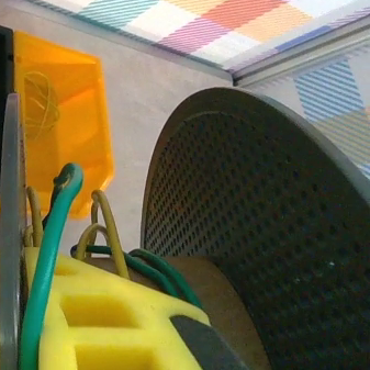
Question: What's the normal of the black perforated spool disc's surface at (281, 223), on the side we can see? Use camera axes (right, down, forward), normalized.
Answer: (-0.88, 0.04, -0.47)

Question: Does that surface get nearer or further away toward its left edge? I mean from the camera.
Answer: further away

